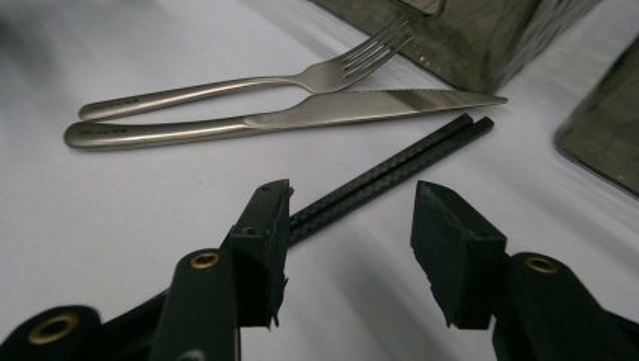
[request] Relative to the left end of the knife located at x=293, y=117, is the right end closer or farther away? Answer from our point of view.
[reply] Closer.
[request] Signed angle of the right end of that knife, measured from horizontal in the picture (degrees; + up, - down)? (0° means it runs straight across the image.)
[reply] 7
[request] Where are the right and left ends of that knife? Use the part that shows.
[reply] x=505, y=90 and x=66, y=146
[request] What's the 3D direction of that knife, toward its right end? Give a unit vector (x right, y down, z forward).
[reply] [0.99, -0.11, -0.10]
